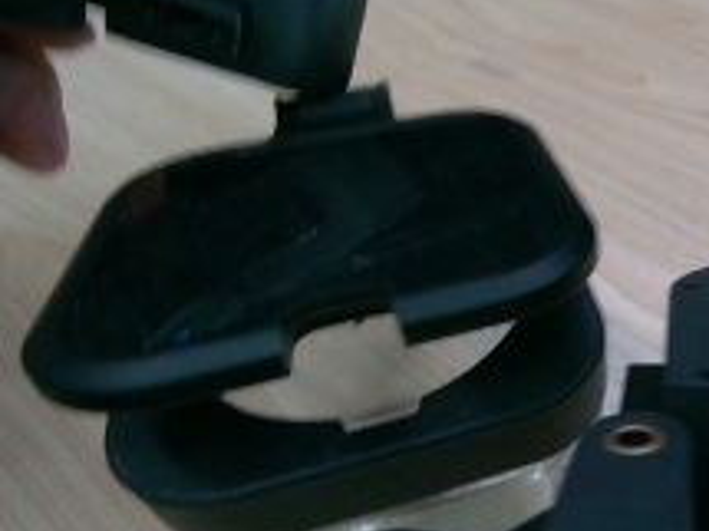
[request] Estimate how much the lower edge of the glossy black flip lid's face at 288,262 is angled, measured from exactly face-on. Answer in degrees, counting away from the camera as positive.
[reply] -55
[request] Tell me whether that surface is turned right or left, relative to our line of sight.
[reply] Left
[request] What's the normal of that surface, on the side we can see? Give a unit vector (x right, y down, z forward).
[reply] x=-0.26, y=-0.78, z=-0.57
